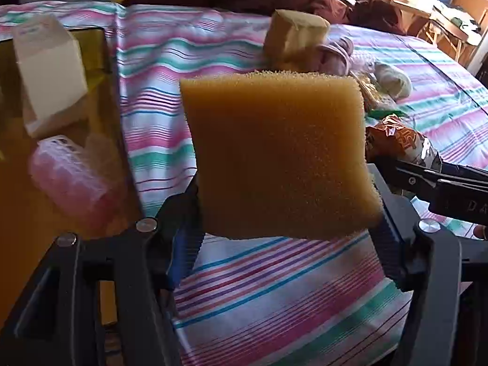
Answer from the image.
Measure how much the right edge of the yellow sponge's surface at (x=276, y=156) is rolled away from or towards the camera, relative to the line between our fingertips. 4° towards
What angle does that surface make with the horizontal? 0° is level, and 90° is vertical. 59°
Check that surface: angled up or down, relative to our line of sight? Down
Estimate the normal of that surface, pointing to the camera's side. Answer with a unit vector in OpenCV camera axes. (-0.20, 0.32, -0.93)
